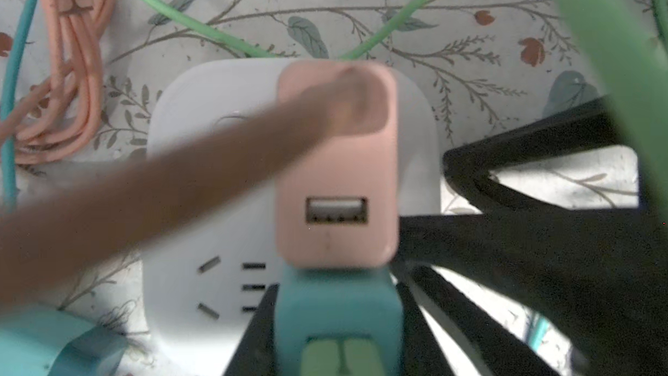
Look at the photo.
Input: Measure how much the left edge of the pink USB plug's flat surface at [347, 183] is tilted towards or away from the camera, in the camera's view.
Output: towards by 5 degrees
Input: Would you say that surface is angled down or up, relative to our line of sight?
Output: down
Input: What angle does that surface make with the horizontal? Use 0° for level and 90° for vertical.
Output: 2 degrees
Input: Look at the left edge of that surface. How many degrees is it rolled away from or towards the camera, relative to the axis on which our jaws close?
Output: towards by 2 degrees
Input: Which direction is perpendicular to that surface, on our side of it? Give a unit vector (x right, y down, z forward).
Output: [0.04, 0.22, -0.98]
